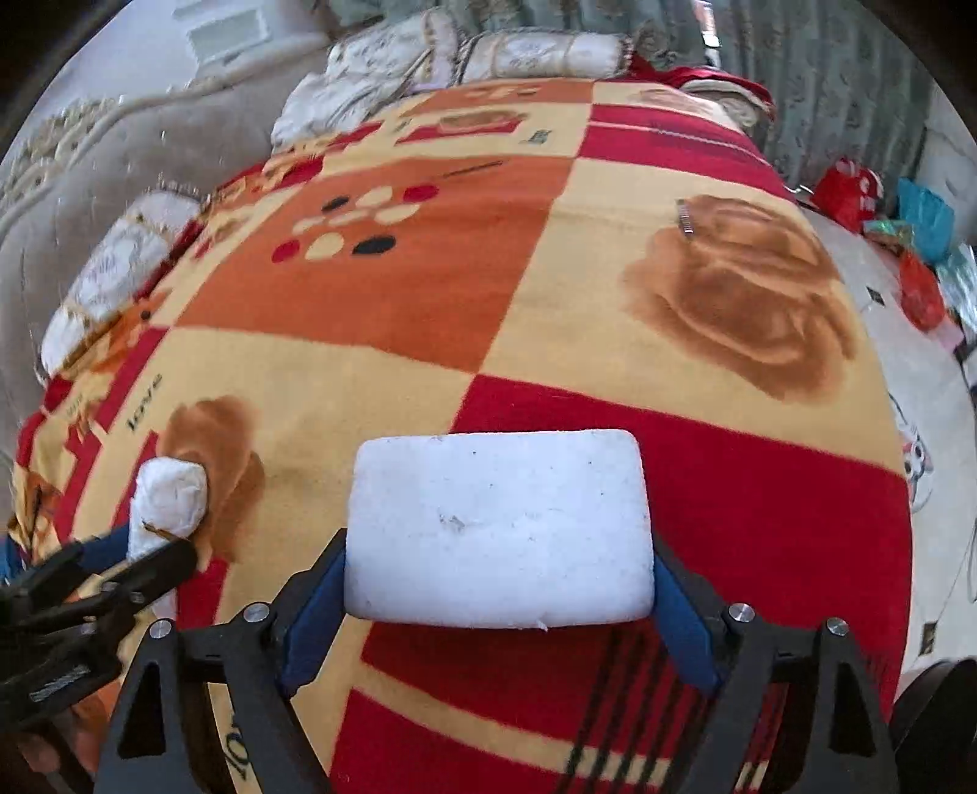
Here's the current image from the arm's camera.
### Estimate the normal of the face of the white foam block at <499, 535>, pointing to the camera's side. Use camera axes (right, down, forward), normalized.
[-0.10, -0.54, -0.83]

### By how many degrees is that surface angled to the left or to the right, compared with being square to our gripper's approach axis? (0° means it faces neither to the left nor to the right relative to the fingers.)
7 degrees to the left

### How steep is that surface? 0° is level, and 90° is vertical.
4 degrees

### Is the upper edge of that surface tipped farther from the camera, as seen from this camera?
yes

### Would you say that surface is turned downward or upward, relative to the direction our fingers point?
upward

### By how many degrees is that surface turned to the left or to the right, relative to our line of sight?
4 degrees to the left

